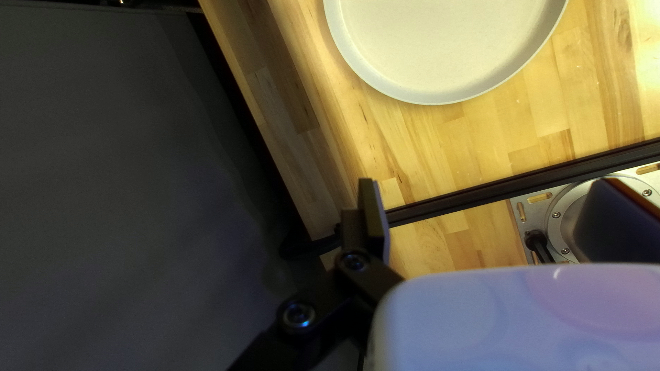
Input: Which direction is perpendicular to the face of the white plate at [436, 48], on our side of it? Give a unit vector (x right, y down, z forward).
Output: x=-0.21, y=0.39, z=-0.90
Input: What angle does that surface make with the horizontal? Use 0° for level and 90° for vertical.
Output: 0 deg
